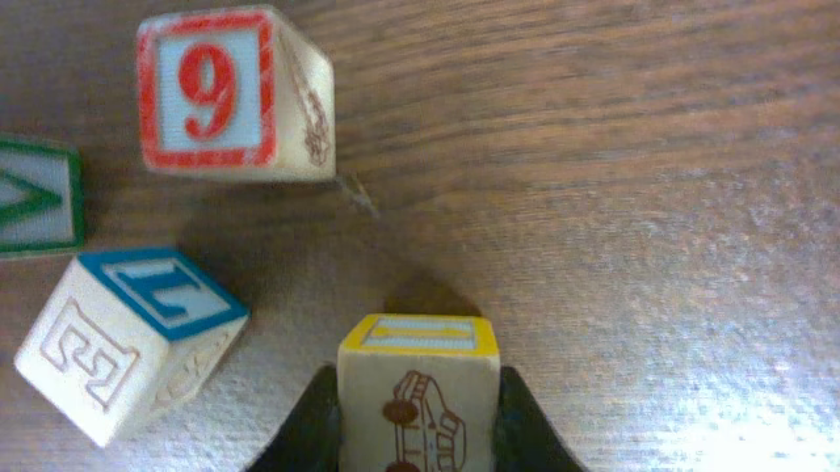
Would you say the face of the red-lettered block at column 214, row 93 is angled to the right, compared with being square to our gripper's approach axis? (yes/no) no
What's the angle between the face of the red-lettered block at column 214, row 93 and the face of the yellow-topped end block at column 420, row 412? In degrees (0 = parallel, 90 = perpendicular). 5 degrees
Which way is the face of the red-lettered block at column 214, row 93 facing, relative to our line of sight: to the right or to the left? left
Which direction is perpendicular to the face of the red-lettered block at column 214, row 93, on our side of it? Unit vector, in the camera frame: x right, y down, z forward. (-0.14, 0.05, -0.99)
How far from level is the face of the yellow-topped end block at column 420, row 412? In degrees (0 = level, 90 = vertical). 6 degrees
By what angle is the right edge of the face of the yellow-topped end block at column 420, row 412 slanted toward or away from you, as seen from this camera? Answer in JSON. {"direction": "toward", "degrees": 4}
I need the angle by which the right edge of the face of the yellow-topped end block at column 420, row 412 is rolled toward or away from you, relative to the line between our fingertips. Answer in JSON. {"direction": "toward", "degrees": 4}
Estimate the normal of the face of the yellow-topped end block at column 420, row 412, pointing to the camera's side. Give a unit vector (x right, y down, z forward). (-0.06, 0.02, -1.00)
